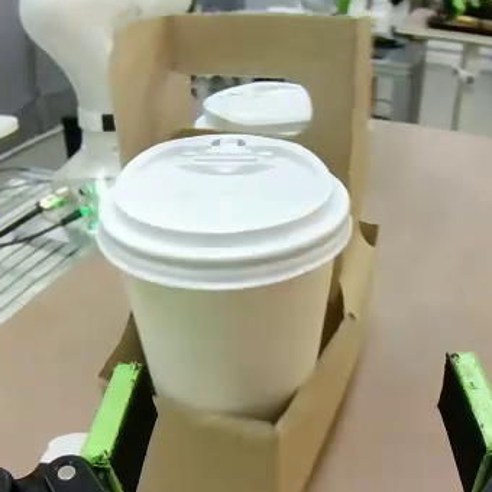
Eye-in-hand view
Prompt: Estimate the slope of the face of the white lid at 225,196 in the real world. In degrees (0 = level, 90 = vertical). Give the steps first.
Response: Normal (right, down, forward): [-0.01, -0.72, -0.69]
Up: [-0.04, -0.87, -0.49]
Result: 14°

